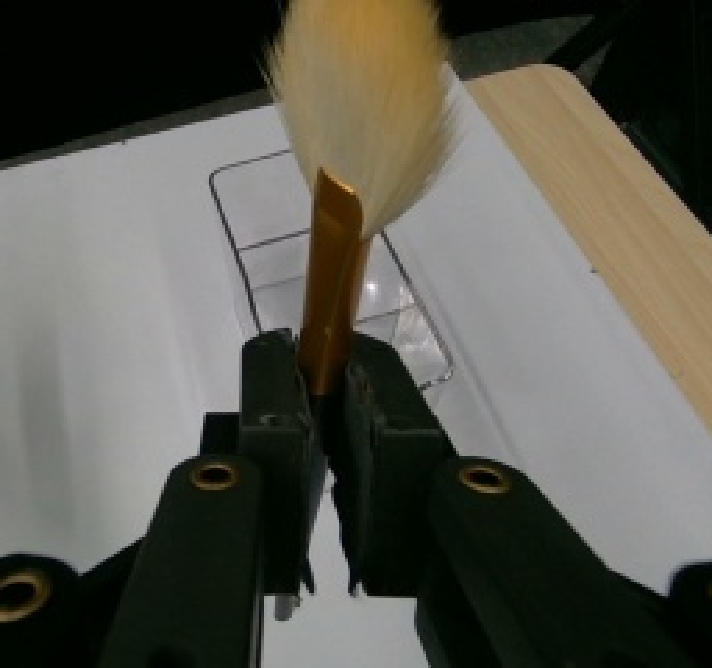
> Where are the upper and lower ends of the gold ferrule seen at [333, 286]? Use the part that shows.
[348, 172] and [318, 397]
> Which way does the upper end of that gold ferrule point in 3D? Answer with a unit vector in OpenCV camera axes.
(0.14, -0.85, -0.51)
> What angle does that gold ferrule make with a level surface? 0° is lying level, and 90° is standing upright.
60 degrees
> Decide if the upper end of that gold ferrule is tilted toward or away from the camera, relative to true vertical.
Away
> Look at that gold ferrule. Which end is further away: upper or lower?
Lower
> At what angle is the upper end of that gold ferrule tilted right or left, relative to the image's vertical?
8 degrees right
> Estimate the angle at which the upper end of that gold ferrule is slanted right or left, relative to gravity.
3 degrees right
